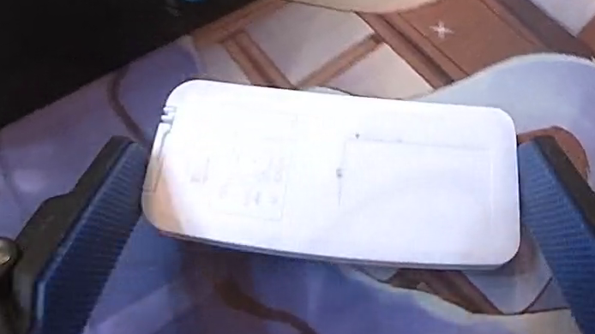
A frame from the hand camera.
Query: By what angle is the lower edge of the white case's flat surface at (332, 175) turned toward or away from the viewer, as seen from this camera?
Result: toward by 16°
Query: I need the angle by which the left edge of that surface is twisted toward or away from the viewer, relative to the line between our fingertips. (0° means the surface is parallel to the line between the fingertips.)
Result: 0°
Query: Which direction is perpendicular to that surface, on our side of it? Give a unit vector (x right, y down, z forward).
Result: x=-0.05, y=-0.29, z=-0.96
